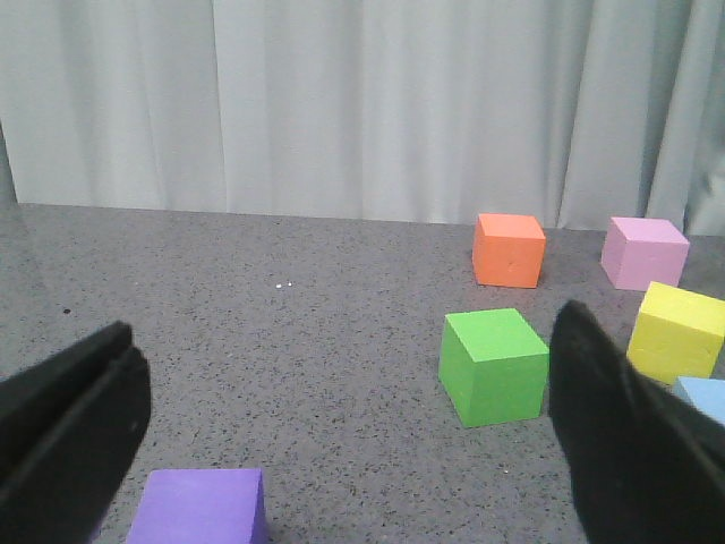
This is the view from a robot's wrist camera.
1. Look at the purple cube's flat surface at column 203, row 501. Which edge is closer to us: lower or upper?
Lower.
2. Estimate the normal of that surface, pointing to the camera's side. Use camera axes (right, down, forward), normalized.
(0.03, -0.87, -0.49)
